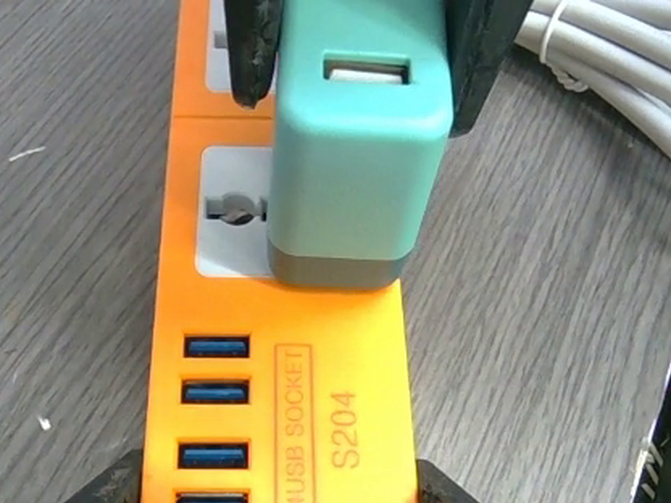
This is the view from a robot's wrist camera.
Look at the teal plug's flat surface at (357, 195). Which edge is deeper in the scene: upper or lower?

the lower edge

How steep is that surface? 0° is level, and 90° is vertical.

88°

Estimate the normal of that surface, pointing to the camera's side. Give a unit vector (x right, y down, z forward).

x=0.03, y=0.79, z=-0.61

